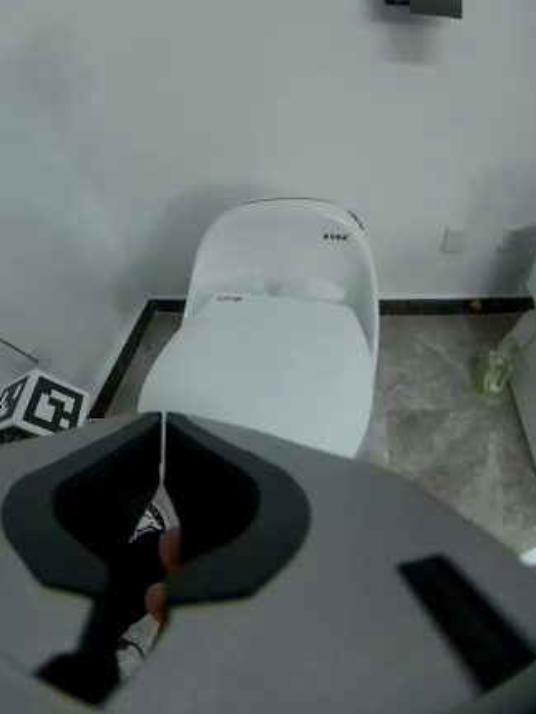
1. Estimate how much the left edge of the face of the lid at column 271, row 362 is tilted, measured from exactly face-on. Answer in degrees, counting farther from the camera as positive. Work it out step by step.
Normal (right, down, forward): [-0.03, -0.43, -0.90]
Result: 1
